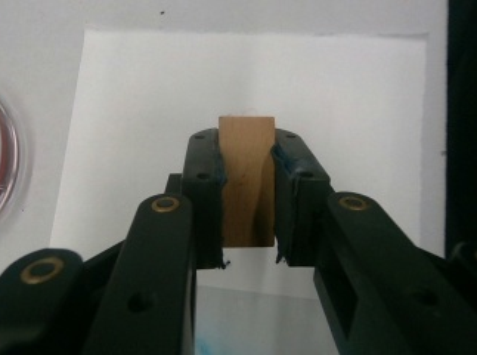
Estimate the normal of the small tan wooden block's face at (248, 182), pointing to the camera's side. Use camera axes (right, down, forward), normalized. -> x=0.03, y=0.17, z=-0.99
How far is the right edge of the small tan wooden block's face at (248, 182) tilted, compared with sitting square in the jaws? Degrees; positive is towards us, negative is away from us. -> 0
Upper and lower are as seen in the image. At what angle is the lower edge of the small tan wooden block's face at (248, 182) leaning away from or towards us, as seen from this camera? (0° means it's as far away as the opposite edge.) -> 10 deg away
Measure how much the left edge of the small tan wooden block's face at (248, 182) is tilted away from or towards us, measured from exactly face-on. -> 4 deg towards
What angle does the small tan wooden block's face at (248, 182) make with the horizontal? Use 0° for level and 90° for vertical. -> 18 deg
